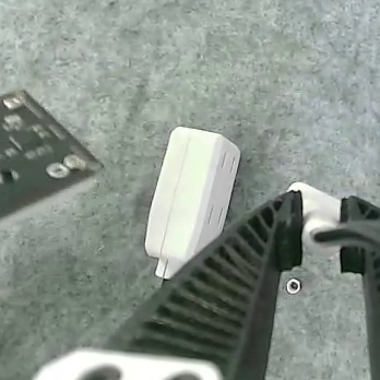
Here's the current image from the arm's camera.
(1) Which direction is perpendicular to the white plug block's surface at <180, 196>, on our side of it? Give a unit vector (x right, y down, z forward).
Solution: [-0.41, -0.17, -0.89]
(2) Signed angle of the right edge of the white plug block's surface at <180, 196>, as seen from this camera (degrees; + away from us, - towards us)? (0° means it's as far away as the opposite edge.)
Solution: -26
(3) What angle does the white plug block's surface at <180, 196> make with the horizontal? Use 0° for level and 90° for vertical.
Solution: 4 degrees
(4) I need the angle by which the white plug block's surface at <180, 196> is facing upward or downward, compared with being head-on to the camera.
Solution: up by 10 degrees
